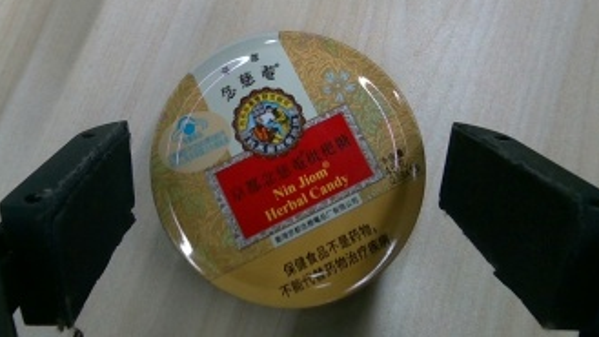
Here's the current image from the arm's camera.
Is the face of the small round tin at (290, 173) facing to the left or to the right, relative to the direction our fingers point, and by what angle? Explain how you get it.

Normal (right, down, forward): x=0.11, y=-0.03, z=-0.99
Fingers: x=-0.11, y=-0.42, z=0.90
Result: 0 degrees.

